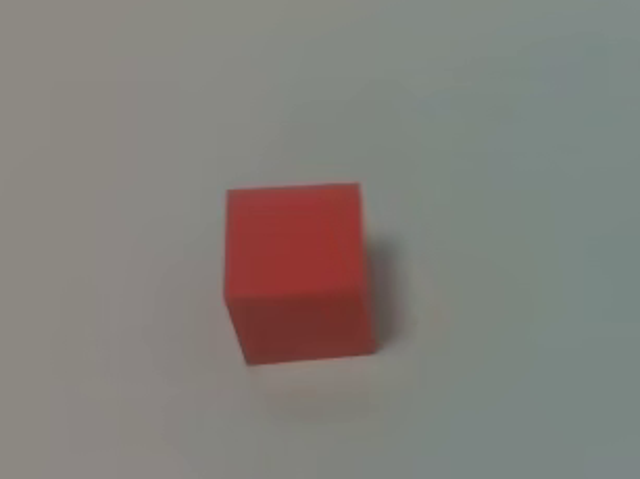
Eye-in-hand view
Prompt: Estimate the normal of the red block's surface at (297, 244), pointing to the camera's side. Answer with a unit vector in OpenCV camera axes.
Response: [-0.09, -0.58, -0.81]

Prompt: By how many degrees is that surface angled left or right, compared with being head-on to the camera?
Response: 7 degrees left

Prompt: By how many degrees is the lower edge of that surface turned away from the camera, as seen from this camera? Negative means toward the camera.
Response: -35

